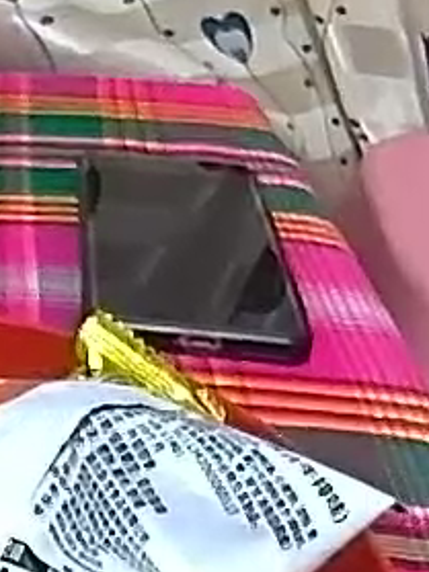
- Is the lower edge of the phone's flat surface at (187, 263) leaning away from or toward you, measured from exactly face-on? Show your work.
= Normal (right, down, forward): [0.10, -0.90, -0.43]
Result: Toward
